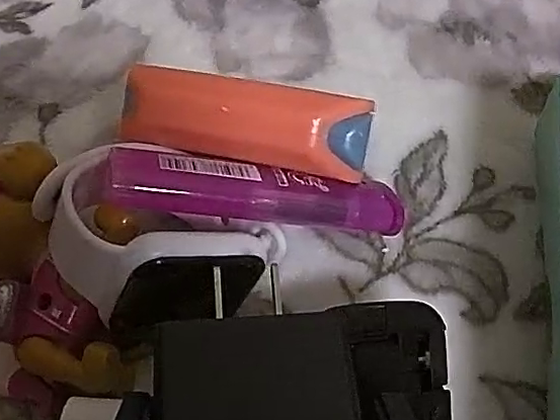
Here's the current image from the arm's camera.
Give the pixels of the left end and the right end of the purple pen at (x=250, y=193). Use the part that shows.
(x=95, y=171) and (x=405, y=218)
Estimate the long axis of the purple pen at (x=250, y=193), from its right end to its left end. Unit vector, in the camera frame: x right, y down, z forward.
(-0.93, -0.14, -0.33)
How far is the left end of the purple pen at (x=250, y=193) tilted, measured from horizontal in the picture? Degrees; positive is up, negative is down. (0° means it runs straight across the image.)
9
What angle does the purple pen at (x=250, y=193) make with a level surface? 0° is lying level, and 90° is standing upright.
24 degrees
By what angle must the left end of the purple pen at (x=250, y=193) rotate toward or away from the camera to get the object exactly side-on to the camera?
turn it 18 degrees away from the camera
